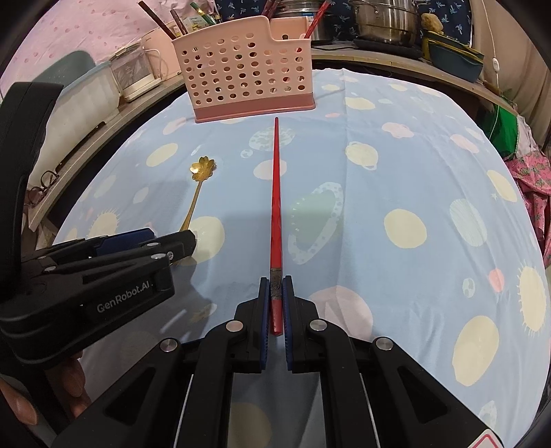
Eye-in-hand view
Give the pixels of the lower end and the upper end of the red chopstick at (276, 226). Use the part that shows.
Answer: (276, 335) and (276, 117)
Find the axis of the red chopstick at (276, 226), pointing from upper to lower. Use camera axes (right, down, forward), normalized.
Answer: [0.00, 0.79, -0.61]
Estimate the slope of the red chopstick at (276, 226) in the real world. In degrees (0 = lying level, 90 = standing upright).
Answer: 1 deg
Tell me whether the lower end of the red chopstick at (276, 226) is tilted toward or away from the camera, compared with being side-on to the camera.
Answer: Toward
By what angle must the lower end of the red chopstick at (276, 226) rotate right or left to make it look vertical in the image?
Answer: 0 deg
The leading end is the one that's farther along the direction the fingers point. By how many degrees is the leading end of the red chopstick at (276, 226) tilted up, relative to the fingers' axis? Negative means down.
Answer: 40
